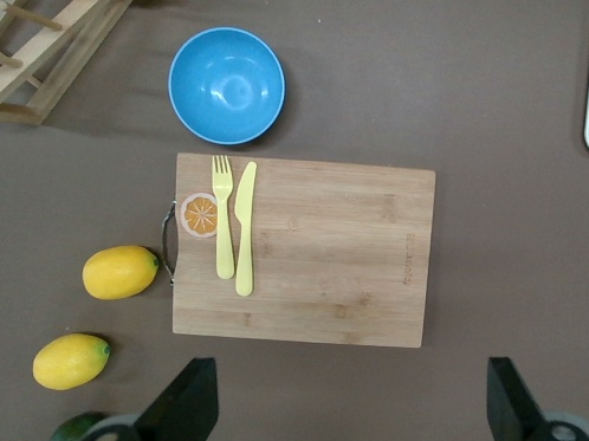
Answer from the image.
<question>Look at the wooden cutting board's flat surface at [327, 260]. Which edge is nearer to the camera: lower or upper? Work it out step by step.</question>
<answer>Normal (right, down, forward): [-0.15, 0.15, -0.98]
Result: Upper.</answer>
